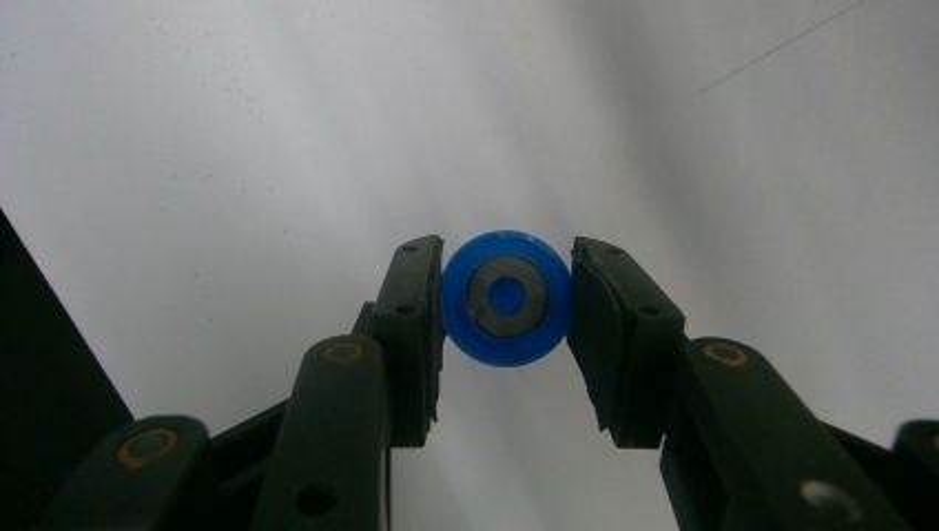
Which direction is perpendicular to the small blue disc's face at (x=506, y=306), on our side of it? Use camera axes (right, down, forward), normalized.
[-0.01, 0.06, -1.00]
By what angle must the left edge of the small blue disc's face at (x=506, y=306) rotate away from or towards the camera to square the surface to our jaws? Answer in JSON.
{"turn": "towards", "degrees": 1}
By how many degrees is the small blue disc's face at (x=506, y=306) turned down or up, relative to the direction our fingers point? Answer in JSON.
{"direction": "up", "degrees": 14}
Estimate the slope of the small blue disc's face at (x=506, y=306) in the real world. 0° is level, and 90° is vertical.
3°.
